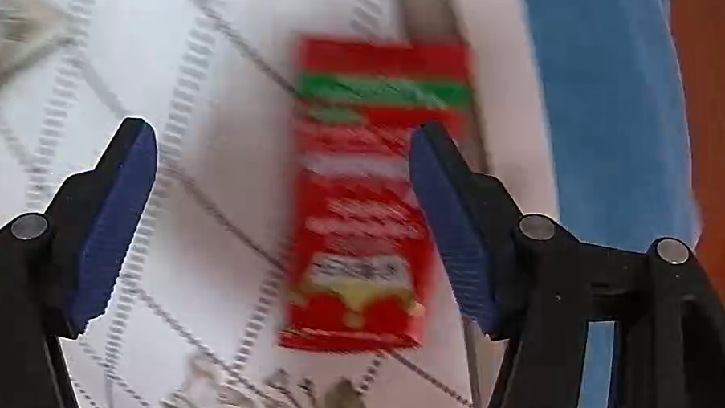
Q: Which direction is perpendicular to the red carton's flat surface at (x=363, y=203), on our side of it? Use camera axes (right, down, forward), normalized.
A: x=-0.05, y=0.37, z=-0.93
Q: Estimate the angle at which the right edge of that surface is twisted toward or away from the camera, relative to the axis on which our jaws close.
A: 13 degrees toward
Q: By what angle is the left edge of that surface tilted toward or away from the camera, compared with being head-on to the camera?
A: 3 degrees away
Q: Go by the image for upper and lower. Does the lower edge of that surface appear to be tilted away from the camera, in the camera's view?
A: yes
